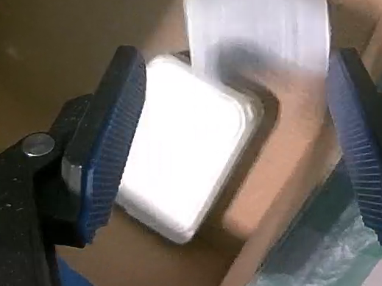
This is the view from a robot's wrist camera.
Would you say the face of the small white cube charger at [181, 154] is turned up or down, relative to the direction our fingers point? Up.
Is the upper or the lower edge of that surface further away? The lower edge.
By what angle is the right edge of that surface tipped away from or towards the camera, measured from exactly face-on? Towards the camera by 21 deg.
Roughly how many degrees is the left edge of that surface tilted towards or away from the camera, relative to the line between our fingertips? Away from the camera by 14 deg.
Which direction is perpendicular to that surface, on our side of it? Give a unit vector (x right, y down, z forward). x=-0.33, y=0.16, z=-0.93
